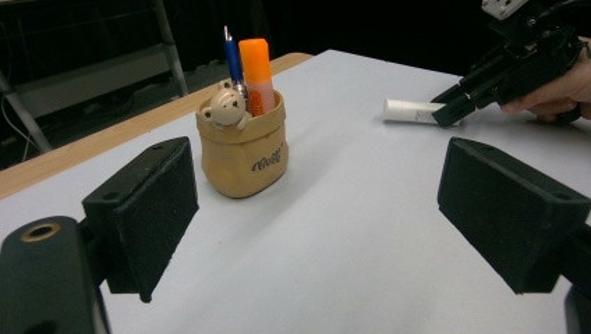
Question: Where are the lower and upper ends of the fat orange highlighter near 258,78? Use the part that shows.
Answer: 264,114 and 252,39

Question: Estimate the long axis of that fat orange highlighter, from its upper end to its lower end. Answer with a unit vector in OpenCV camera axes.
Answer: (0.11, 0.90, 0.41)

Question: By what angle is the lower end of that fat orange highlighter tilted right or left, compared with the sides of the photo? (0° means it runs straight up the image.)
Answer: Right by 9°

